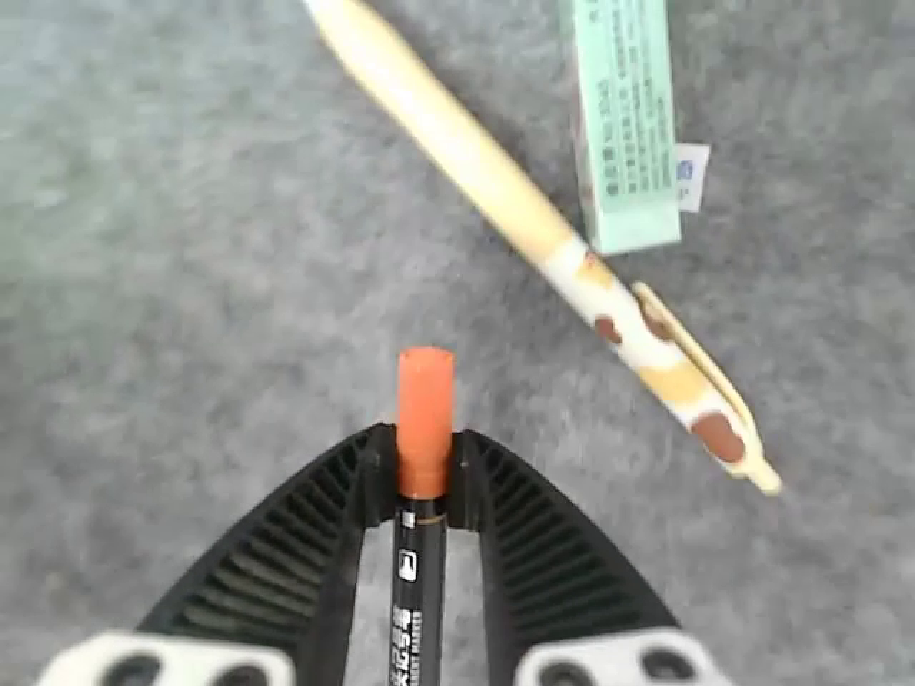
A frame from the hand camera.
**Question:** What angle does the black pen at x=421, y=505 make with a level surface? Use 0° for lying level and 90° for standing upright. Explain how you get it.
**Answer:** Ends: upper x=429, y=347; lower x=413, y=685
Axis, lower to upper (right, down, forward): [0.05, -1.00, -0.06]
Up: [-0.01, 0.29, -0.96]
Result: 14°

